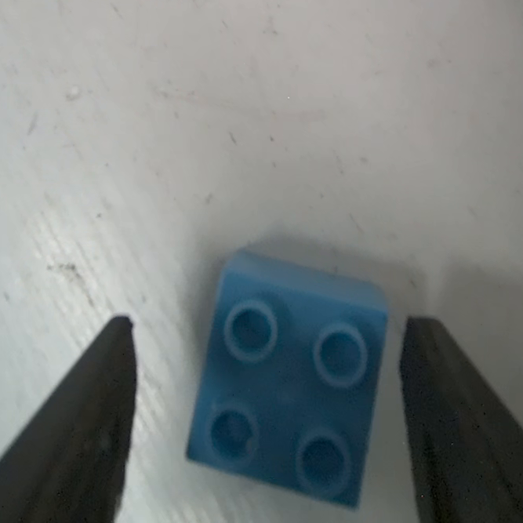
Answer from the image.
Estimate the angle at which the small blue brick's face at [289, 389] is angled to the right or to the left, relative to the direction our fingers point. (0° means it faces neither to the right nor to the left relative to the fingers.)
To the left by 1°.
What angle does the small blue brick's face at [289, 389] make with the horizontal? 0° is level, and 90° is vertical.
3°.
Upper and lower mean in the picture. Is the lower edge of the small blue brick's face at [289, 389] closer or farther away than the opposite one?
Farther away.
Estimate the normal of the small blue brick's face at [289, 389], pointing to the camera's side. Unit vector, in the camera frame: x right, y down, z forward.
x=-0.02, y=0.18, z=-0.98
